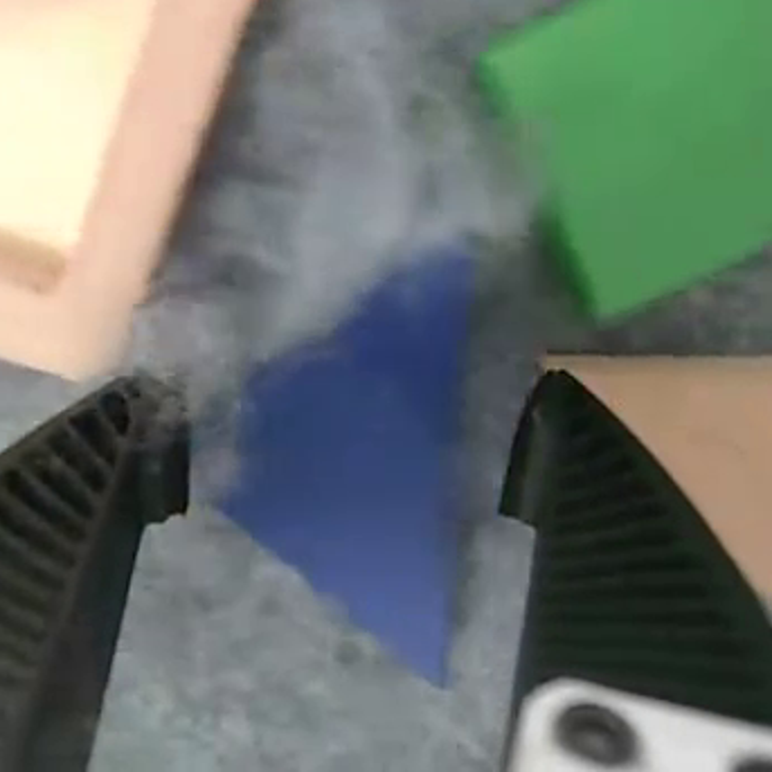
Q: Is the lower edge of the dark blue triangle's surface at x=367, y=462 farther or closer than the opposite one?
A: Farther.
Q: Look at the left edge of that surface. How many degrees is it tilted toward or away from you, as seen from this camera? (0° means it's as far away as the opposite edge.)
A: Toward me by 5°.
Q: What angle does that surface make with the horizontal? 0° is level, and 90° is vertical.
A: 3°.
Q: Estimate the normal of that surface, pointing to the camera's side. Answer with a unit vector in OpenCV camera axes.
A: x=0.09, y=0.36, z=-0.93
